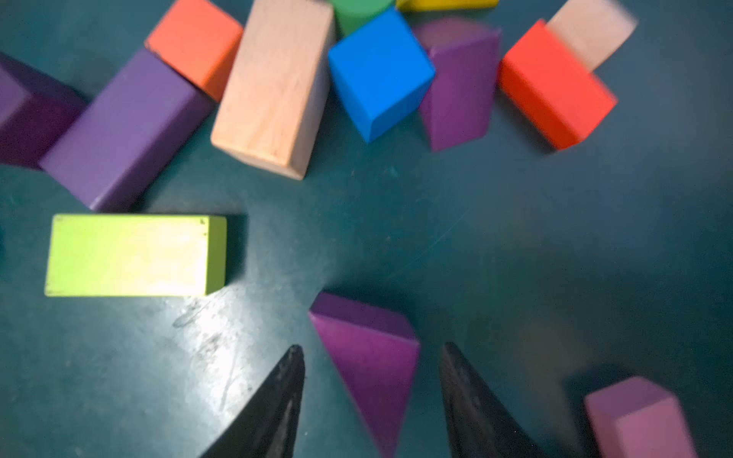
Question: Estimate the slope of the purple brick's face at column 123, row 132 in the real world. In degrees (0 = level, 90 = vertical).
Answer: 2 degrees

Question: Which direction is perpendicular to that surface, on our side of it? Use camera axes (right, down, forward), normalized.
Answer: x=0.05, y=0.01, z=-1.00

